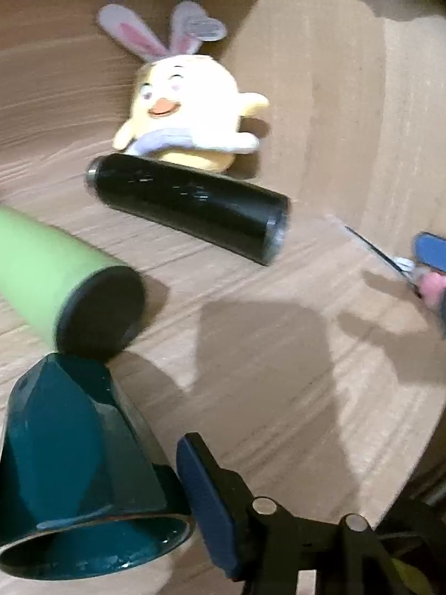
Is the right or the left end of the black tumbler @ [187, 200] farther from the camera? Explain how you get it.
Ends: left [86, 172]; right [284, 238]
Axis, right to left (right, down, forward): x=-0.85, y=-0.43, z=0.29
Result: left
